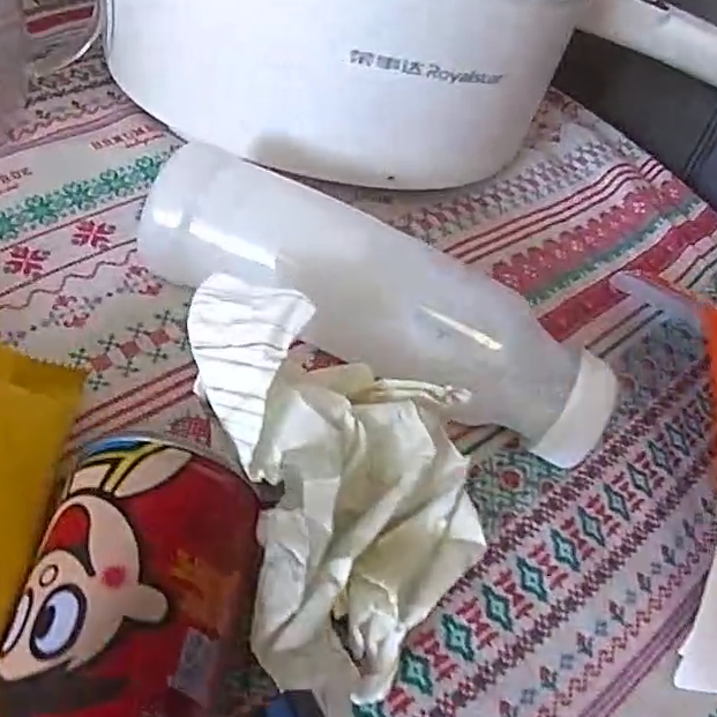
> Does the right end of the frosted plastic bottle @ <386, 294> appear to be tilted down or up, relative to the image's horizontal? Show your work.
Ends: right <601, 434>; left <155, 180>
Result: down
